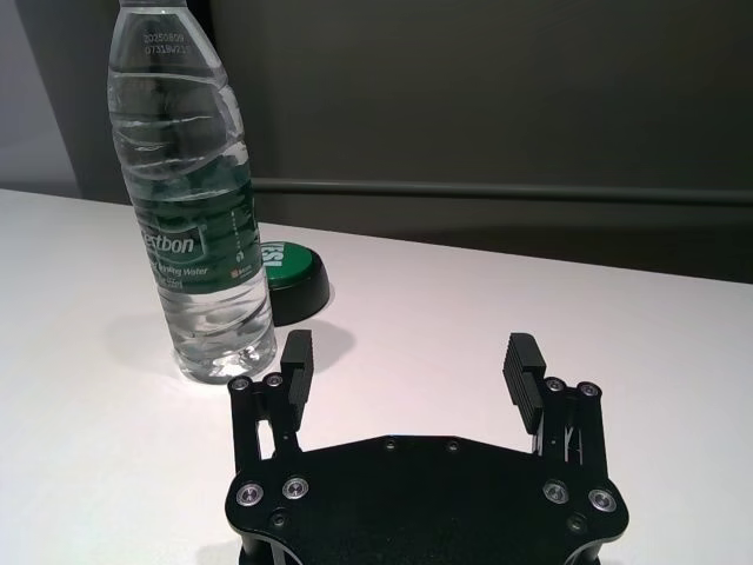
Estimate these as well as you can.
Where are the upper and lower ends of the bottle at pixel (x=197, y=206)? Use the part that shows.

(x=160, y=0) and (x=228, y=381)

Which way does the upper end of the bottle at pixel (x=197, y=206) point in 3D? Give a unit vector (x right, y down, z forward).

[0.01, -0.88, -0.47]

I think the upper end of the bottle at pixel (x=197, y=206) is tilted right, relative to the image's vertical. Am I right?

no

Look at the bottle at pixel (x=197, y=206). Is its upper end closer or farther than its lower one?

closer

